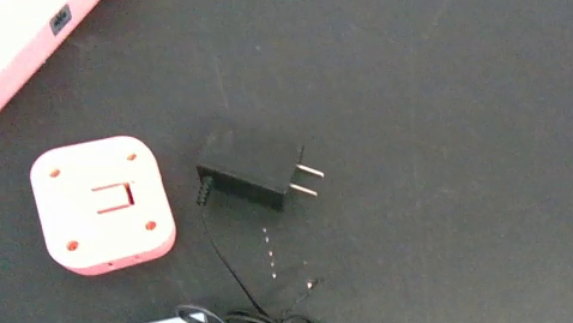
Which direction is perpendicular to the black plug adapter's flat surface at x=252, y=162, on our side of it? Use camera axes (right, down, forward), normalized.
x=0.05, y=-0.45, z=-0.89
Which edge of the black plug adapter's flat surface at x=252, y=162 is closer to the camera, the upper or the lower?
The lower edge
